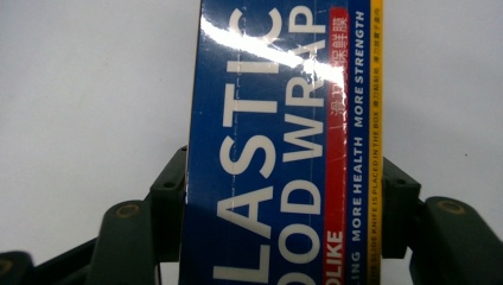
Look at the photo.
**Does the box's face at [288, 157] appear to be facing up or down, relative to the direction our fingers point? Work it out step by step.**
Normal (right, down, forward): (-0.05, -0.09, -0.99)
Fingers: (-0.01, -0.31, 0.95)
Result: up

